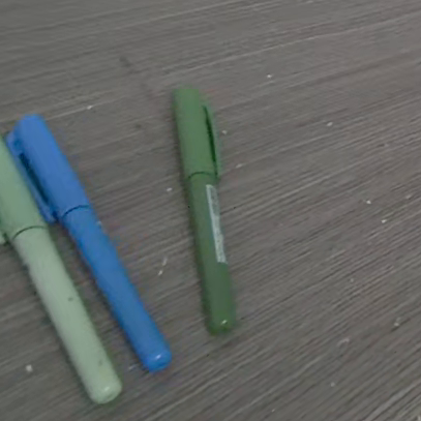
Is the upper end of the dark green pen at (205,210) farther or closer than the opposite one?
Farther
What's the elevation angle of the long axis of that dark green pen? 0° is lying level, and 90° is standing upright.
1 deg
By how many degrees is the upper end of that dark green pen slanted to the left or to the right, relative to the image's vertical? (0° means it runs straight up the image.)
Left by 7 deg
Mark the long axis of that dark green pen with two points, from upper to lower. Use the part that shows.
(190,86) and (221,333)
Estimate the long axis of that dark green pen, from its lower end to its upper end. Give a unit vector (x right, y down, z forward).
[-0.11, -0.78, 0.62]
